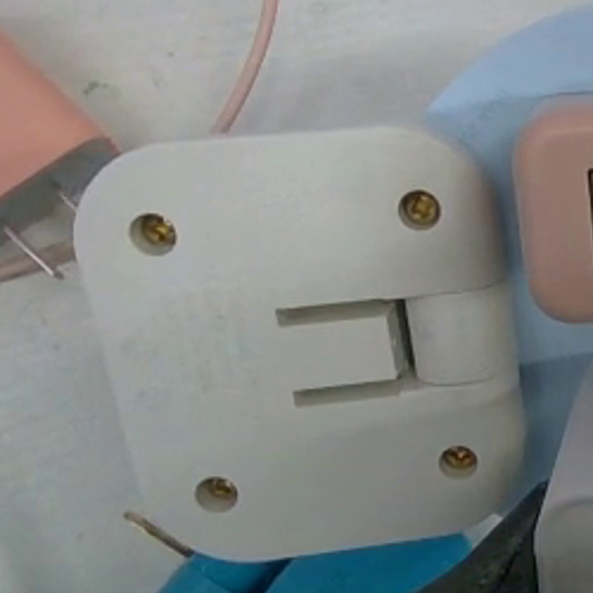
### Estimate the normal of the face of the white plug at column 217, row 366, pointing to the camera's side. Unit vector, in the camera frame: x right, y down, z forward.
x=-0.28, y=0.21, z=-0.94

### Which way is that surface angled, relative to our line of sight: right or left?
left

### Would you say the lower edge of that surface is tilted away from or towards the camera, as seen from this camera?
away from the camera

